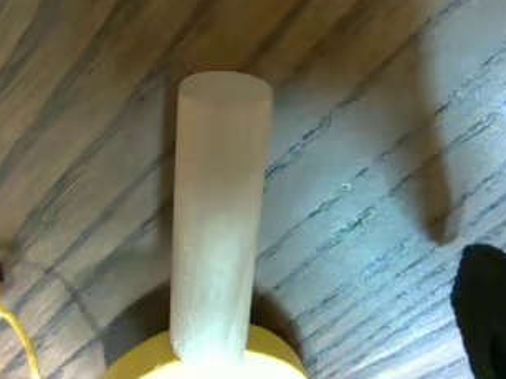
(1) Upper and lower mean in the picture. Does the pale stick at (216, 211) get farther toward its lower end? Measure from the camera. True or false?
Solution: True
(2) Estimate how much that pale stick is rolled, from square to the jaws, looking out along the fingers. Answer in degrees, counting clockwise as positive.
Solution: 2
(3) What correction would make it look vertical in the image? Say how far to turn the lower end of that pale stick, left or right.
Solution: Turn it right by 3 deg
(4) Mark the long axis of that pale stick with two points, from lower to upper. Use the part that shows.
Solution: (207, 367) and (224, 72)
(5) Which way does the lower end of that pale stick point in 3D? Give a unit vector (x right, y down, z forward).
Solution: (-0.08, 0.87, 0.49)
